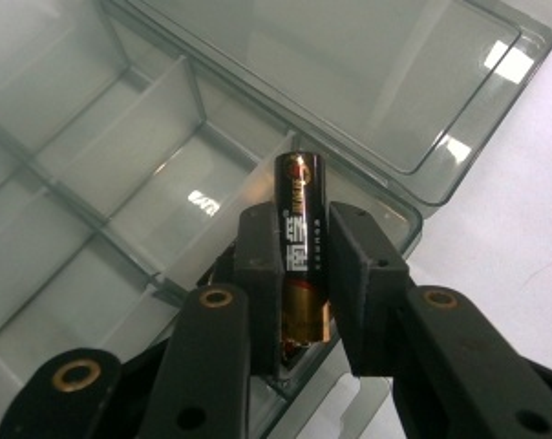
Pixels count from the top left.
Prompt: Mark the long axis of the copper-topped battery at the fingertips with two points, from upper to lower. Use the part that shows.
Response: (300, 152) and (307, 344)

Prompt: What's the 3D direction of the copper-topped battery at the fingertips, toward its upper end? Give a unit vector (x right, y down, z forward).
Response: [-0.03, -1.00, 0.09]

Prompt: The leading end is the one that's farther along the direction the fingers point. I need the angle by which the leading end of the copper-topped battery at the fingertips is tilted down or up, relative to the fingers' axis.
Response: up by 67 deg

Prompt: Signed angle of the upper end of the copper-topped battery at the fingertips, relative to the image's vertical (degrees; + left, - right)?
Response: 2

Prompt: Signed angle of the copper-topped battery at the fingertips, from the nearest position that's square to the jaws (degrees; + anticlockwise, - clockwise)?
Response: 2

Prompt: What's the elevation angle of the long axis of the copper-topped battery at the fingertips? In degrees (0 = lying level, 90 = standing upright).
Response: 13 deg

